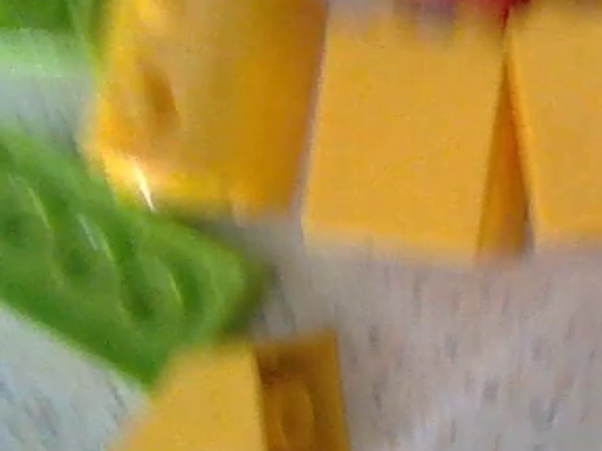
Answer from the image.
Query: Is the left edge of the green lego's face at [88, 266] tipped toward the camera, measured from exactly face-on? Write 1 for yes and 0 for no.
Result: 0
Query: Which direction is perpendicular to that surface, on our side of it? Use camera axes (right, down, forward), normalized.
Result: (-0.46, -0.03, -0.89)
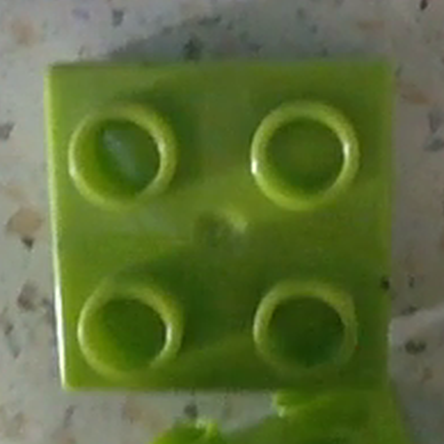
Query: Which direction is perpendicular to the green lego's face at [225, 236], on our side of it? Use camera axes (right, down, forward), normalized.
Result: (-0.11, 0.13, -0.99)
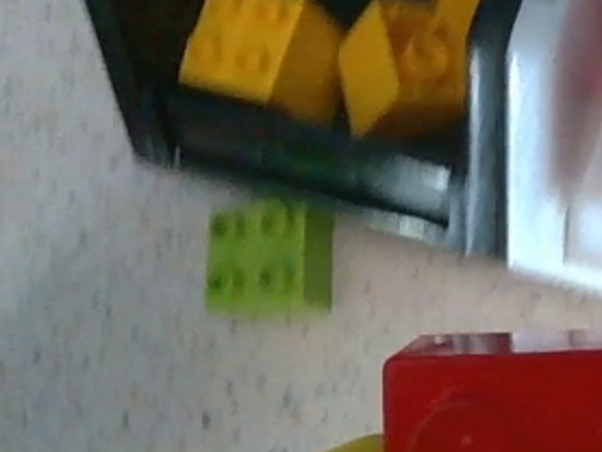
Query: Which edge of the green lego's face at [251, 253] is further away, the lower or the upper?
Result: upper
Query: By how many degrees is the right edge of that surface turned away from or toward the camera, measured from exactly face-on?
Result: 29 deg toward
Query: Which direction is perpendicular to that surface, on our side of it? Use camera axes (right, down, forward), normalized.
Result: (-0.44, -0.22, -0.87)
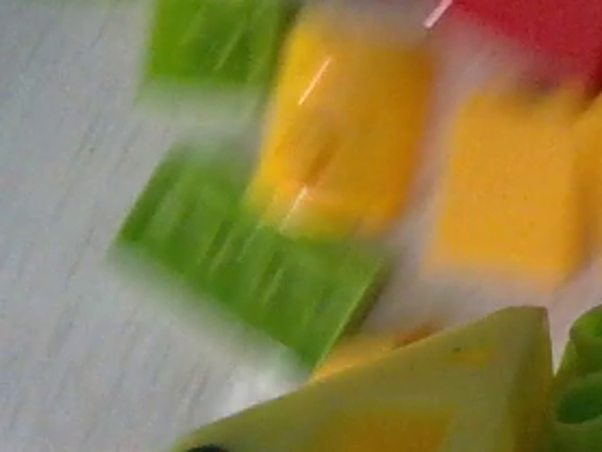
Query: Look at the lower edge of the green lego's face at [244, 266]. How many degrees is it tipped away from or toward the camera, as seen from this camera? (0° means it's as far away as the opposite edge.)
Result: 5 deg away
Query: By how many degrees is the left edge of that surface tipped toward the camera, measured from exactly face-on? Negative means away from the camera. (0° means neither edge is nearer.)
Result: -30
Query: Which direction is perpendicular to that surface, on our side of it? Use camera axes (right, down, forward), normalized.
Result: (-0.45, 0.04, -0.89)
